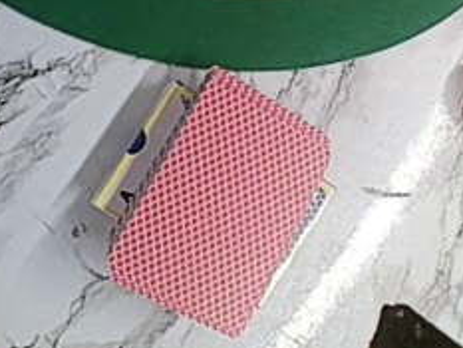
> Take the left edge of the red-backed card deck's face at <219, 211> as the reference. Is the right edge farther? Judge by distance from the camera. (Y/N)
Y
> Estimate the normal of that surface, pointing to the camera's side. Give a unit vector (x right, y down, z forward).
(0.23, 0.02, -0.97)
